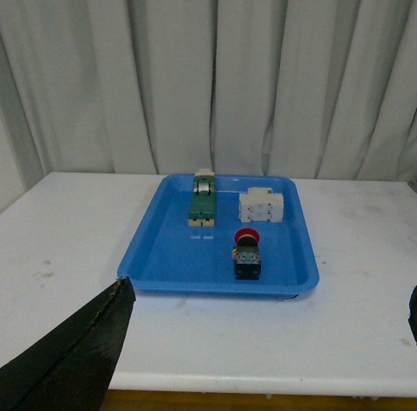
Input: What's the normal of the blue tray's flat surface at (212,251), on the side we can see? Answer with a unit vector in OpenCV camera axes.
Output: x=-0.03, y=-0.87, z=-0.50
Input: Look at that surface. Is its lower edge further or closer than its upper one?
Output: closer
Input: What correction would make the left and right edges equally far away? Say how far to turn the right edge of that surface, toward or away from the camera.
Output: turn it 2 deg away from the camera
